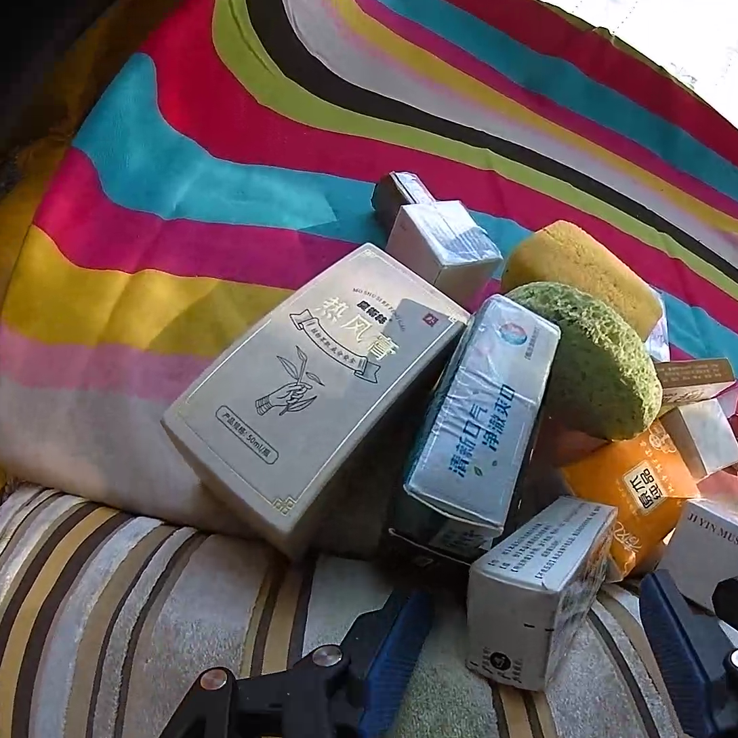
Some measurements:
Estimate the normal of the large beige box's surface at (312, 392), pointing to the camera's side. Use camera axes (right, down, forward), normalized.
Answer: (0.15, -0.52, -0.84)
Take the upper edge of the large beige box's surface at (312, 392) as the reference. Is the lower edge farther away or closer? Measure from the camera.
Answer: Closer.
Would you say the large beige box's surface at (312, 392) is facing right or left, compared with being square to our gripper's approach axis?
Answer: Right.
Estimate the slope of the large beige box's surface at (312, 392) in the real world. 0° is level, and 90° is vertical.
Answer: 1 degree.
